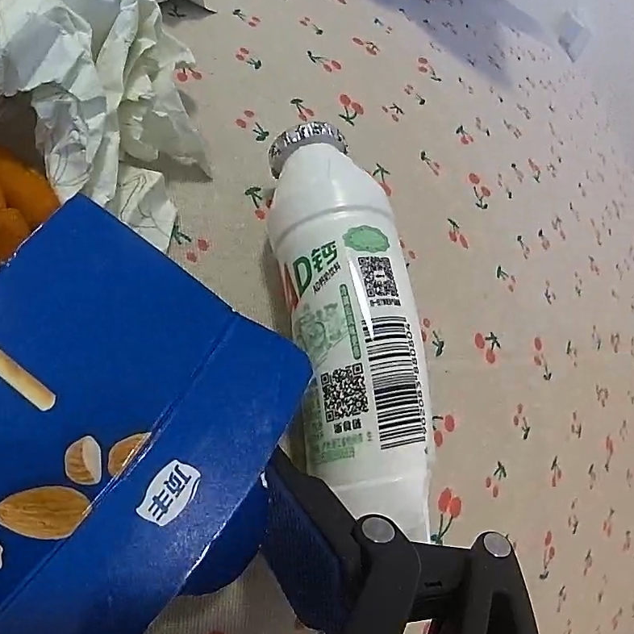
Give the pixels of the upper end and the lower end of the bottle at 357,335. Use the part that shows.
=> 293,128 and 381,550
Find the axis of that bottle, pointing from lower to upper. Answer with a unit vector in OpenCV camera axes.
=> [-0.22, -0.93, 0.30]
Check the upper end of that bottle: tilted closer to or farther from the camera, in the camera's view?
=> farther
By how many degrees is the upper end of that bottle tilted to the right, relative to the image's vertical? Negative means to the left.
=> -12
